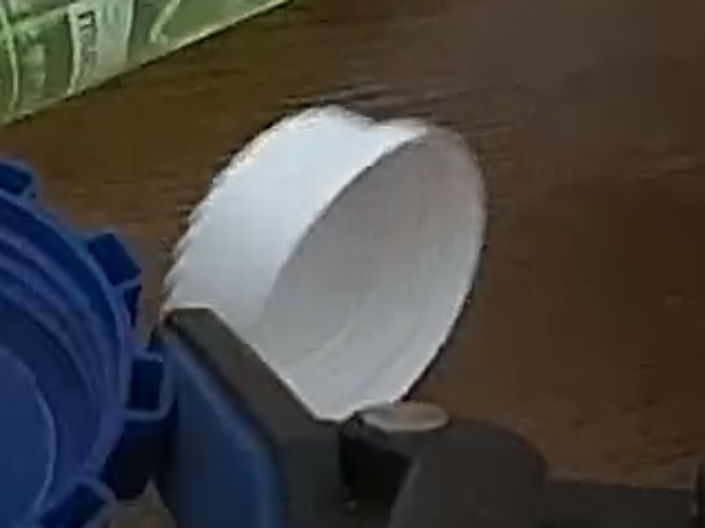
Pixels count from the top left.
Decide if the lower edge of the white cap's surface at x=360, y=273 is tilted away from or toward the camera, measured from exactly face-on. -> away
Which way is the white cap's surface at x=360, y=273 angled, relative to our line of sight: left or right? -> right
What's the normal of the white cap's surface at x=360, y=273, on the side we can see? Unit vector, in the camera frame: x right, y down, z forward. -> (0.71, 0.44, -0.55)
